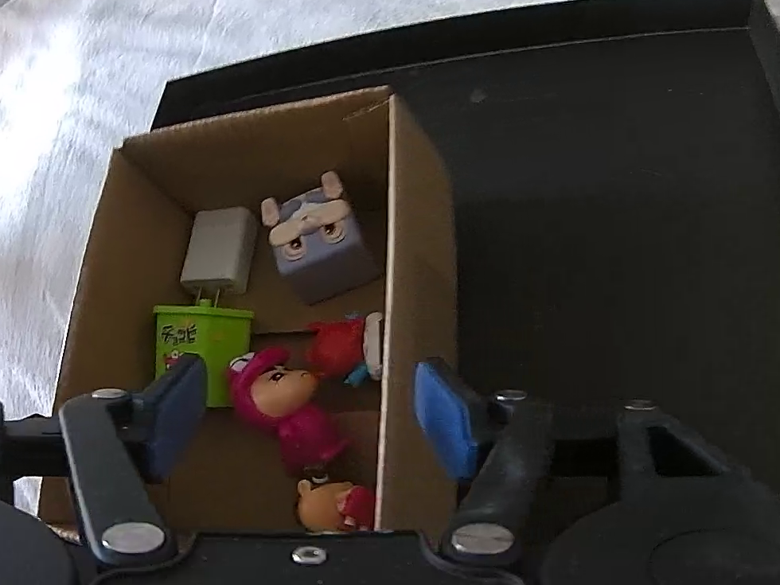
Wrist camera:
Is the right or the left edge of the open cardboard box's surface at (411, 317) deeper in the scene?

right

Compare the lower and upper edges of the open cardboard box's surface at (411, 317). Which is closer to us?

lower

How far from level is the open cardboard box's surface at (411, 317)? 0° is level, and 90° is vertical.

83 degrees

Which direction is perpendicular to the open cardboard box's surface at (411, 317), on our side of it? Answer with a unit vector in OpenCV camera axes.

x=0.91, y=-0.12, z=-0.39

